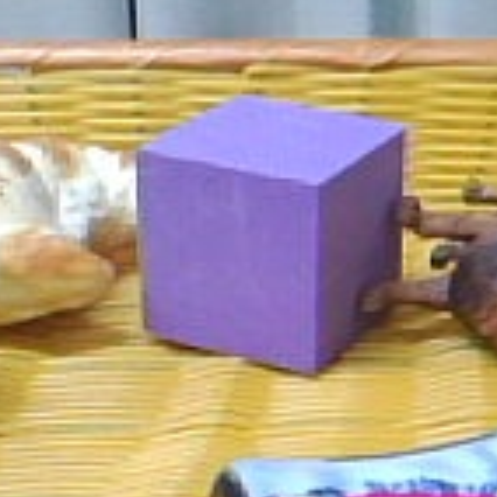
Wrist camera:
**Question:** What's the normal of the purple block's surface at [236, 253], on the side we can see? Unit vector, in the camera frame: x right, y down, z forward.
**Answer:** [-0.48, 0.37, -0.80]

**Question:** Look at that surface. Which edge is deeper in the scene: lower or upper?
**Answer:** Lower

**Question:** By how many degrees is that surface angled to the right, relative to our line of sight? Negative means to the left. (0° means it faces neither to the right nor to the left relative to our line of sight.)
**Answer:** -31

